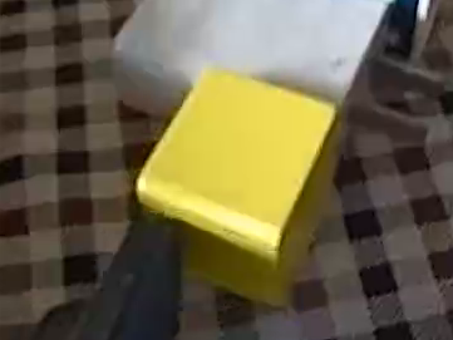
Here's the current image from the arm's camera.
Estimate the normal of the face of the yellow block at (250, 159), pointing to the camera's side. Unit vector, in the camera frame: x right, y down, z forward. x=-0.06, y=-0.52, z=-0.85
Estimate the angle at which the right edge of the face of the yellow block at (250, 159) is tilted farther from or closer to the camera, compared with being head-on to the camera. 3 degrees closer to the camera
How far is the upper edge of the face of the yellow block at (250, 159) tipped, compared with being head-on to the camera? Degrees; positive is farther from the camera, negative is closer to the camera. 32
